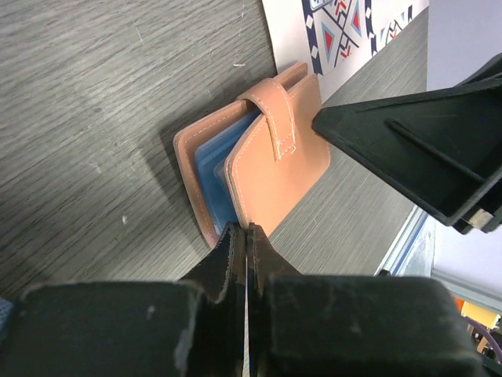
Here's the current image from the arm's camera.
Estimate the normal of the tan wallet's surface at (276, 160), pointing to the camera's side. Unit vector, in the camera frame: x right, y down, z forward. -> x=0.82, y=0.16, z=-0.55
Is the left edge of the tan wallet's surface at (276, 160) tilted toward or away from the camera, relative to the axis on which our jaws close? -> toward
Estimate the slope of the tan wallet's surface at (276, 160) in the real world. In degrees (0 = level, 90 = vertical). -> 10 degrees
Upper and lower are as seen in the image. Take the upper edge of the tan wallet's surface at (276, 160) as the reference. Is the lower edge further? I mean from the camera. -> yes
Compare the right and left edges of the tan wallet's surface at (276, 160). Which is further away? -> right
